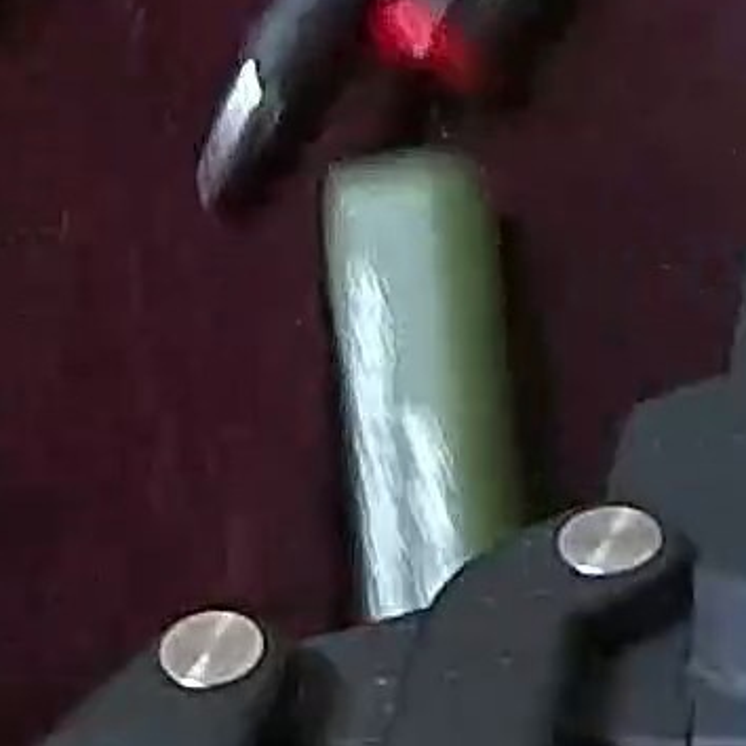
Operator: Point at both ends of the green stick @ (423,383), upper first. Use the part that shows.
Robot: (409,148) and (447,617)
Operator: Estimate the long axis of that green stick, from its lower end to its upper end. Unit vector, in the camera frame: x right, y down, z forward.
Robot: [-0.03, -0.93, 0.36]
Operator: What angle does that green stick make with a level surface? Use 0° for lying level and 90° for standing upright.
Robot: 0 degrees.
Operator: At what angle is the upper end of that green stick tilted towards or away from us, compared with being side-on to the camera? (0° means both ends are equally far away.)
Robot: Away from us by 21 degrees.
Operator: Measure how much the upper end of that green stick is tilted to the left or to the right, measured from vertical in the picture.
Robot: To the left by 5 degrees.
